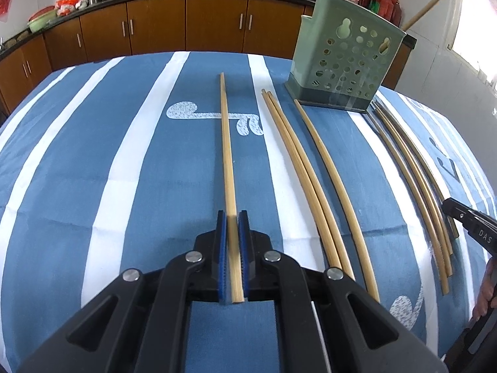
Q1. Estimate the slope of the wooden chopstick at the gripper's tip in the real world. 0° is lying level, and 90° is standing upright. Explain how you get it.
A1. Ends: upper (222, 72); lower (238, 302)
Axis, lower to upper (right, down, forward): (-0.11, -0.82, 0.56)
Up: (0.15, -0.56, -0.82)
Result: 1 deg

